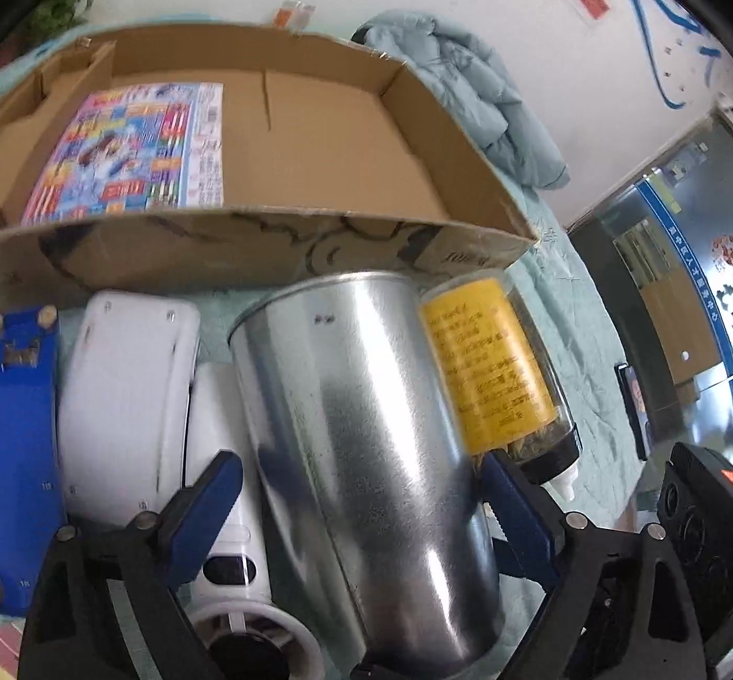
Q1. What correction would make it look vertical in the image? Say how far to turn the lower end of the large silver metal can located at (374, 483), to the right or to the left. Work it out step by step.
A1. Ends: lower (447, 675); upper (307, 281)
Result: turn it to the left by 20 degrees

